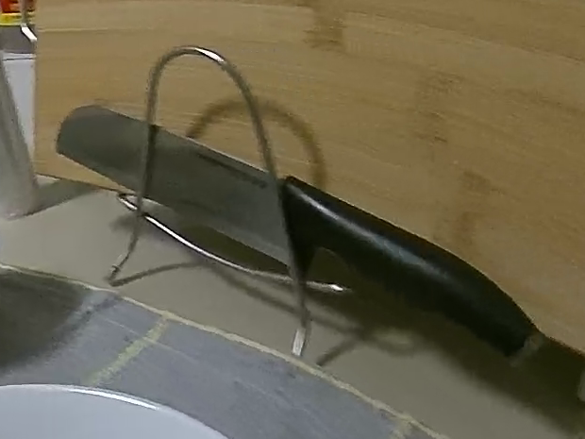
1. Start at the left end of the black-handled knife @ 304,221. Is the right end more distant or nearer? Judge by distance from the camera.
nearer
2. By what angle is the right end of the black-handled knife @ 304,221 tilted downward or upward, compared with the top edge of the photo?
23° down
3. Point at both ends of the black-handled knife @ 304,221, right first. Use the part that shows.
538,336 and 57,136
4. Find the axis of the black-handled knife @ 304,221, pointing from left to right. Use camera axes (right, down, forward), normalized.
x=0.78, y=0.31, z=-0.54
